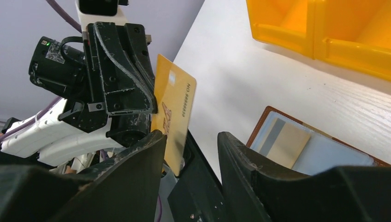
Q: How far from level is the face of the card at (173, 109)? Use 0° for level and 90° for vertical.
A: 24 degrees.
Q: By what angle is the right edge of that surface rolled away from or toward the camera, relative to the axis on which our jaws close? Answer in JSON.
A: {"direction": "toward", "degrees": 54}
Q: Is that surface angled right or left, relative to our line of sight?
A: Left.
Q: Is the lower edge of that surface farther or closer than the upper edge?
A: Farther.
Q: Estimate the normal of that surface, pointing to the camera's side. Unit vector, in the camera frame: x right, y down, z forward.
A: [-0.81, 0.13, -0.58]
